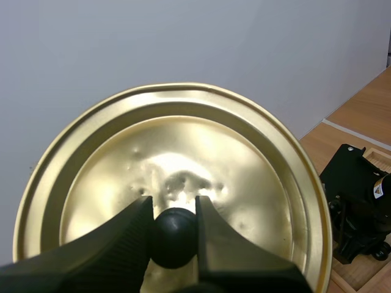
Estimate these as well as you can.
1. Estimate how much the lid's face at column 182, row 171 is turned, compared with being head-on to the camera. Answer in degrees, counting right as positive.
-5
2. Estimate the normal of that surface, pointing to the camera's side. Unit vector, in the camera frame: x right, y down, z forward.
x=-0.04, y=-0.18, z=-0.98
